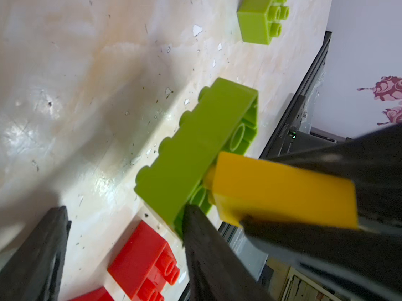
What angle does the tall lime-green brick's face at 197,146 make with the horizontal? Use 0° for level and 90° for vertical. 83 deg
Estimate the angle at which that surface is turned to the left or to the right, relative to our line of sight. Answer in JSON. {"direction": "left", "degrees": 4}
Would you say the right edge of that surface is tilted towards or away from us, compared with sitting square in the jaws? towards
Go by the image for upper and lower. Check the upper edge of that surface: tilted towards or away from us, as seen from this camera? away
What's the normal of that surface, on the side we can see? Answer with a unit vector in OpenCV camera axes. [-0.05, -0.43, -0.90]
